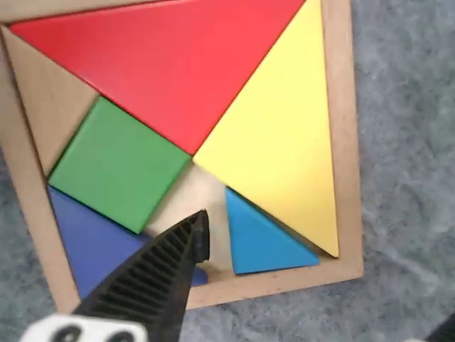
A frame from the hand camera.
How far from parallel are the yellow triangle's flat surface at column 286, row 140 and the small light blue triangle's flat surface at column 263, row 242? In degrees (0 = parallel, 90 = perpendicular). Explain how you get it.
Normal (right, down, forward): x=0.04, y=0.19, z=-0.98
Other normal: x=0.02, y=0.18, z=-0.98
Result: 1 degree
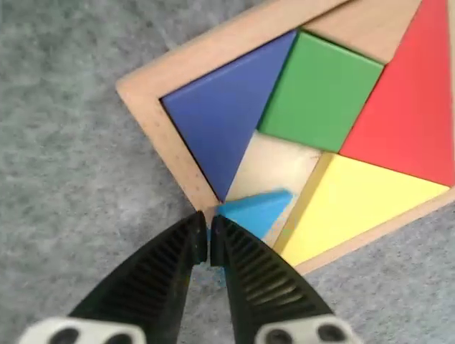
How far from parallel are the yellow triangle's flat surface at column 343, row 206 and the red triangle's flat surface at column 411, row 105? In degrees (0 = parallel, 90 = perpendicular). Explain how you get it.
Normal (right, down, forward): x=0.23, y=0.47, z=-0.85
Other normal: x=0.23, y=0.45, z=-0.86
Result: 1 degree
